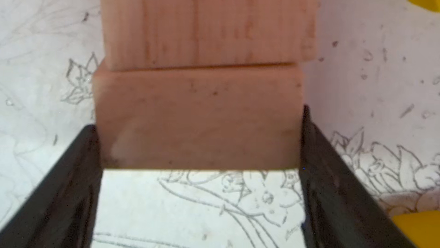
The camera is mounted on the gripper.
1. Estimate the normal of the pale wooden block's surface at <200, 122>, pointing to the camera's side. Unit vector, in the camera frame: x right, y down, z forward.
x=0.05, y=0.53, z=-0.84
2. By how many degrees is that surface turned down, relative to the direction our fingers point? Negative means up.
-20
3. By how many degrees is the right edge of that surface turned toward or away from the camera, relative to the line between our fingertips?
0°.
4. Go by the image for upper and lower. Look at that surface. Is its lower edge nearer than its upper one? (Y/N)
N
